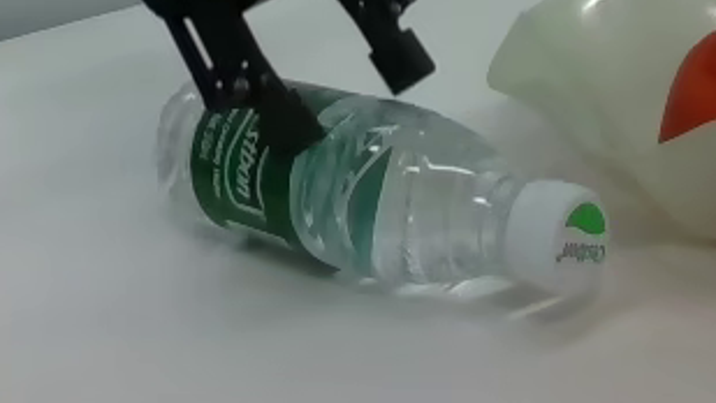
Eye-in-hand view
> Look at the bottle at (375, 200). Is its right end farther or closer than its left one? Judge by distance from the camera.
closer
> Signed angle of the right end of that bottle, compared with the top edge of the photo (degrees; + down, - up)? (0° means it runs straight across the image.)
11
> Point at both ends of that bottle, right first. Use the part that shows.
(607, 245) and (153, 157)
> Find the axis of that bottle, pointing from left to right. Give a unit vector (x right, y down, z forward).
x=0.83, y=0.15, z=-0.54
